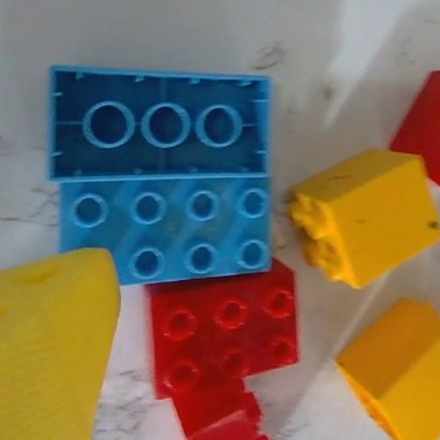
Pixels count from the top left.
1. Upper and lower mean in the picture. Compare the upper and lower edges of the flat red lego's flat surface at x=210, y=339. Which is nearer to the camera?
The upper edge.
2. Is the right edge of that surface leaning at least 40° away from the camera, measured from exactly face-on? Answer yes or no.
No.
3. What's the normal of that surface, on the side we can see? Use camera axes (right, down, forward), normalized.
(0.26, 0.18, -0.95)
